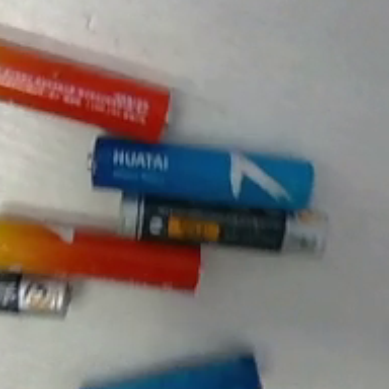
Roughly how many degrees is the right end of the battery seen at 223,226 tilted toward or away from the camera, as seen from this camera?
6° away
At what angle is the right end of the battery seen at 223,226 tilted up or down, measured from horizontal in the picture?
6° down
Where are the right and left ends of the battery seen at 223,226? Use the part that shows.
325,237 and 121,215
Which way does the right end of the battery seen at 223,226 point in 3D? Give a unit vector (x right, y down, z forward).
x=0.99, y=0.11, z=0.07
